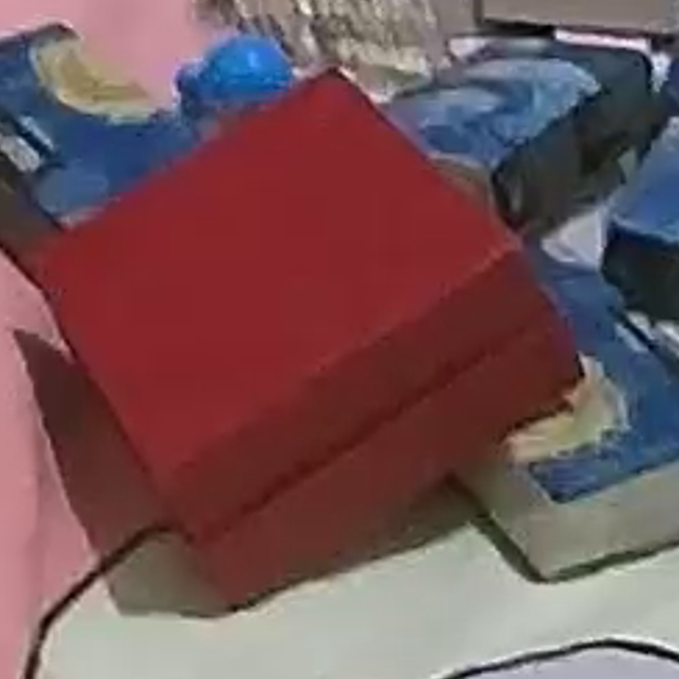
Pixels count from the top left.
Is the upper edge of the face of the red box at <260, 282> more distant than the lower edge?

Yes.

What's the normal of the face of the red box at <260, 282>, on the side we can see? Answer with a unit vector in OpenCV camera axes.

x=-0.32, y=-0.65, z=-0.69

